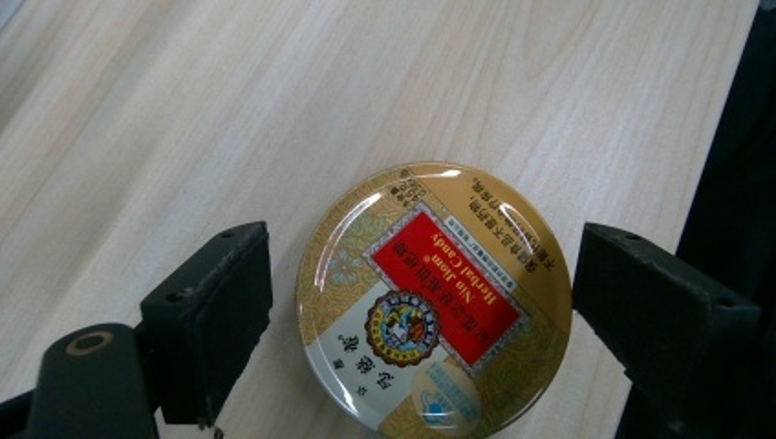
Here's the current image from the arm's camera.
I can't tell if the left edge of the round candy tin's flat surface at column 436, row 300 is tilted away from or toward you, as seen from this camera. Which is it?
toward me

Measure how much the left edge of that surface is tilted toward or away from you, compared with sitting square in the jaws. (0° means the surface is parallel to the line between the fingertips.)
4° toward me

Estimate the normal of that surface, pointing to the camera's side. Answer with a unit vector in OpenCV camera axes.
x=0.08, y=-0.18, z=-0.98

